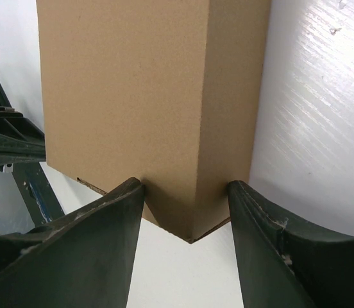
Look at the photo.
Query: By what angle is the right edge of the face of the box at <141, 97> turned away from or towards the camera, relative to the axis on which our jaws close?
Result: Towards the camera by 38 degrees.
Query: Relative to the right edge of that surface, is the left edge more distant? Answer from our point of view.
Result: Yes.
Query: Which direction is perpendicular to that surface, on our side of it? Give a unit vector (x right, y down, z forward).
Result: x=-0.65, y=0.14, z=-0.75
